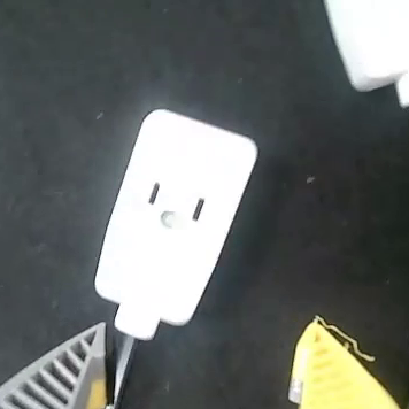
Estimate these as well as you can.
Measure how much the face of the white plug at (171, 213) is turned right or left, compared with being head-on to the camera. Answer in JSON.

{"direction": "left", "degrees": 7}

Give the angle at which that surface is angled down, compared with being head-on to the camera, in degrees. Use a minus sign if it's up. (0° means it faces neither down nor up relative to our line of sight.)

-1

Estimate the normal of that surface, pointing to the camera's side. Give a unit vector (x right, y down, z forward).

(-0.06, -0.03, -1.00)

